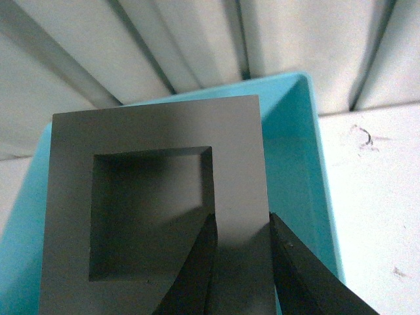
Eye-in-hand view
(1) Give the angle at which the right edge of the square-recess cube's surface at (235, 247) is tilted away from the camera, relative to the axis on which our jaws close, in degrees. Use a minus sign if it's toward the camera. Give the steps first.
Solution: Normal (right, down, forward): (-0.09, -0.22, -0.97)
Line between the fingertips: (1.00, 0.02, 0.00)
Result: -6
